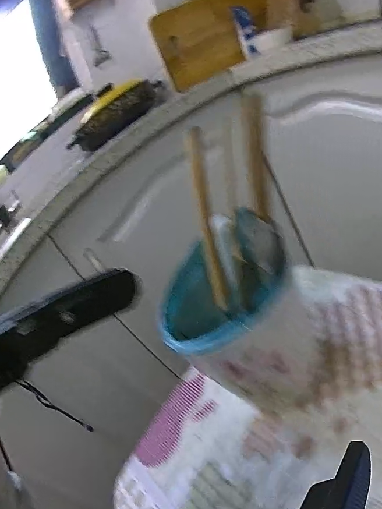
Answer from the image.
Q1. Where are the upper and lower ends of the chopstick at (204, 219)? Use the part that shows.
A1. (194, 126) and (224, 312)

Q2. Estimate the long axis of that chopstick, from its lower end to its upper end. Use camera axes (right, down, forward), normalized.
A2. [-0.25, -0.96, -0.10]

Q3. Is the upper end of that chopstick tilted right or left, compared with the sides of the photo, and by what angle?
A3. 9° left

